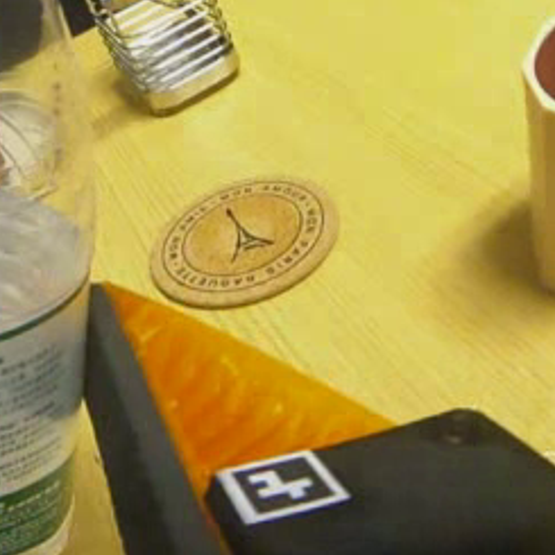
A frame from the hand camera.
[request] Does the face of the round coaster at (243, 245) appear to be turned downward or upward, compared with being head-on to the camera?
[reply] up
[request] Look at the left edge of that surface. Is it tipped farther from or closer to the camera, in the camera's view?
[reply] farther
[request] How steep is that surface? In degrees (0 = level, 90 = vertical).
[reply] 1 degree
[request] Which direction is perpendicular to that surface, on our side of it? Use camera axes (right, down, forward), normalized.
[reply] [-0.19, -0.66, -0.73]
